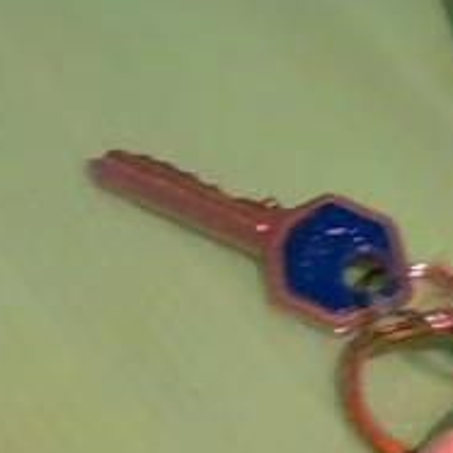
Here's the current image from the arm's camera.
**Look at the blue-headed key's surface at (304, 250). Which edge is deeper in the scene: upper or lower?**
upper

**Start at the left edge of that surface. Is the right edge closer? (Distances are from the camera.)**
no

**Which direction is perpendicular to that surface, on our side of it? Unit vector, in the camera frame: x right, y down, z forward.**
(0.10, -0.63, -0.77)

